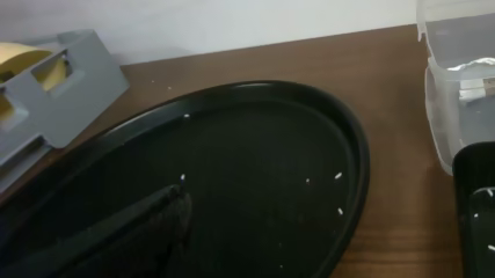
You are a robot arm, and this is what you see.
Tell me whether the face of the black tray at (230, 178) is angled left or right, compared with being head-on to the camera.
left

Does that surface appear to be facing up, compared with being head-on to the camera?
yes

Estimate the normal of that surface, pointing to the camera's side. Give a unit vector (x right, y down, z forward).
x=-0.34, y=-0.76, z=-0.56

